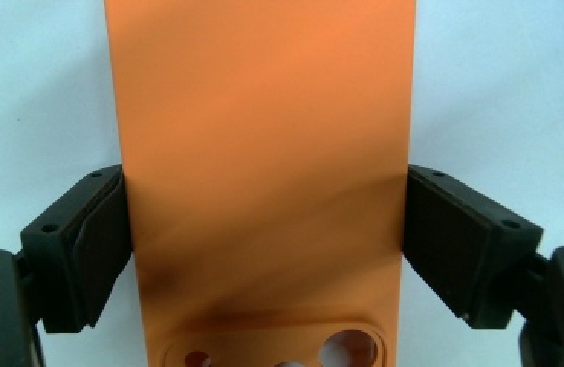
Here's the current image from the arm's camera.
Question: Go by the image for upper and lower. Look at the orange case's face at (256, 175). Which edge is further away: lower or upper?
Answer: Lower

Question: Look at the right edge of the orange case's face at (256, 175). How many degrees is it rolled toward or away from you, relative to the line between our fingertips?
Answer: Away by 1°

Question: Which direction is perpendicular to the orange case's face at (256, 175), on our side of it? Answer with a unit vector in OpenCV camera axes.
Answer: x=0.14, y=0.21, z=-0.97

